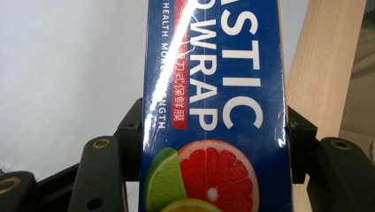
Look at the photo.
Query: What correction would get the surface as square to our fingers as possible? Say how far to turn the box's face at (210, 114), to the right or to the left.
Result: turn it right by 1°
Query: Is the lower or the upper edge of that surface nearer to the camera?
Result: lower
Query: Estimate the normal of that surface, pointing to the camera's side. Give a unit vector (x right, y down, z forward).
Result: (-0.01, -0.20, -0.98)
